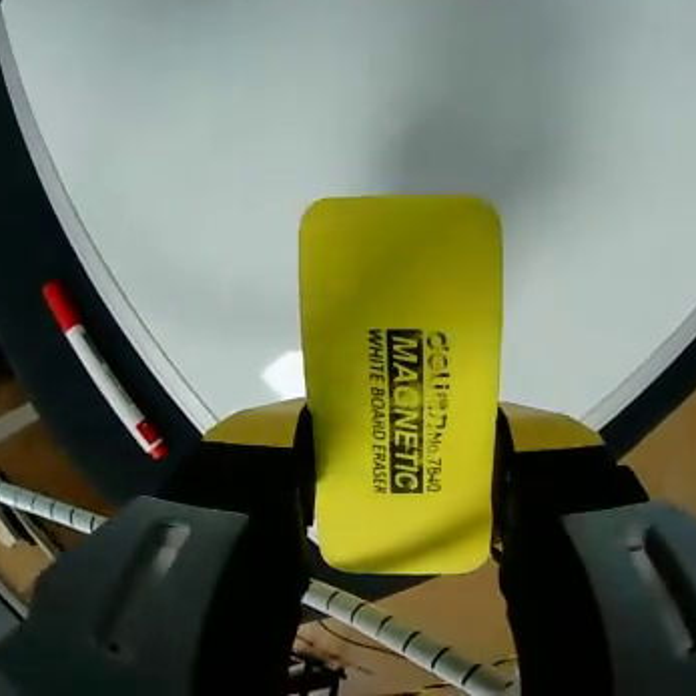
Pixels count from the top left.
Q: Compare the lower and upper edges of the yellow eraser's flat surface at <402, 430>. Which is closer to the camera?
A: Upper
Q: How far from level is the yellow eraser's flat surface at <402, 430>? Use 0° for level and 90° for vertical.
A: 6°
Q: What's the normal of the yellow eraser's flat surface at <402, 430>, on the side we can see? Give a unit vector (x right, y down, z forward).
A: [-0.15, 0.21, -0.97]
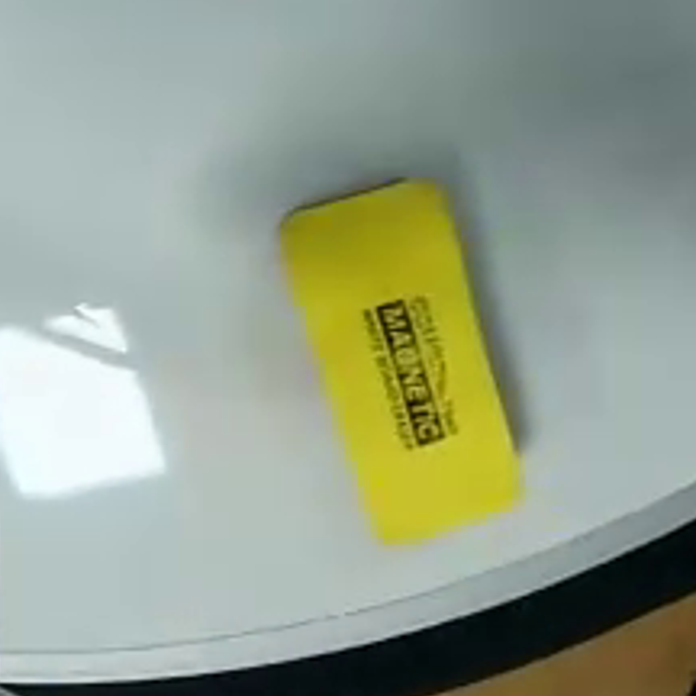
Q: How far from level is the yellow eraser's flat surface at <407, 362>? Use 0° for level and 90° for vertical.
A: 1°
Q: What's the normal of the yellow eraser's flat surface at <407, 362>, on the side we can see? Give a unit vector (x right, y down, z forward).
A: [0.06, 0.21, -0.98]
